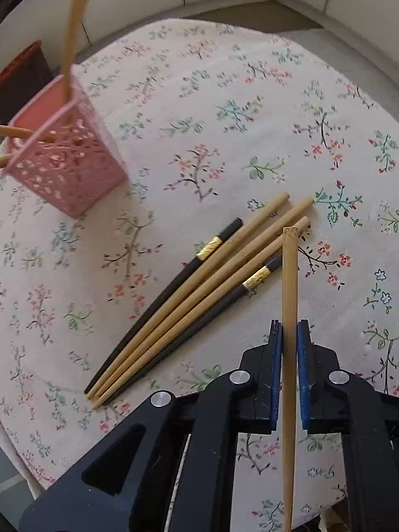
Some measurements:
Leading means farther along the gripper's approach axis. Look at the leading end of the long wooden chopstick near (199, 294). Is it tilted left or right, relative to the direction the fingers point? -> right
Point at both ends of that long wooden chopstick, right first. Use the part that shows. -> (312, 198) and (95, 395)
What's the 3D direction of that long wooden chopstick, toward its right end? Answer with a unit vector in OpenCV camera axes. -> x=0.76, y=-0.65, z=-0.04
